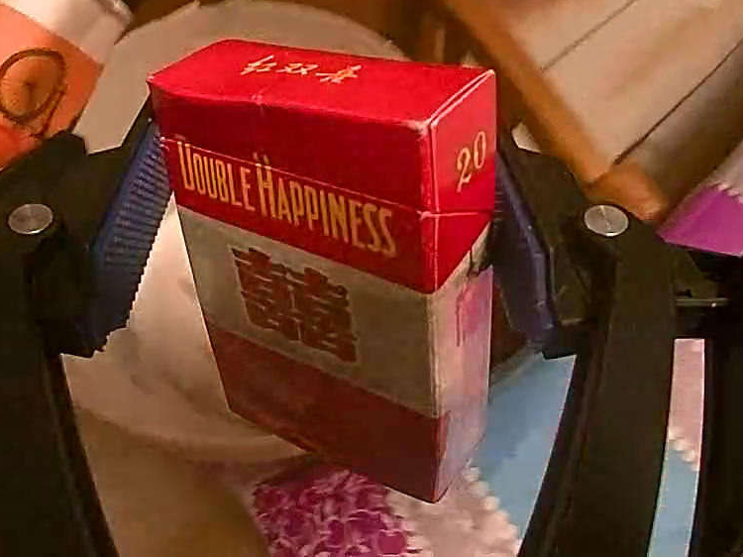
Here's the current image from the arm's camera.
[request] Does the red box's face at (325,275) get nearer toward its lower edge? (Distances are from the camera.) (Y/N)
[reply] N
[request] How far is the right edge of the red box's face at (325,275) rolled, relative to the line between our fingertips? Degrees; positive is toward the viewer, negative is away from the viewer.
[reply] 33
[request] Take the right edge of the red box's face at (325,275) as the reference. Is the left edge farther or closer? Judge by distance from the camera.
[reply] farther
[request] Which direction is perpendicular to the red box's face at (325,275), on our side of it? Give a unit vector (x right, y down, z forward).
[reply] [-0.48, 0.58, -0.66]
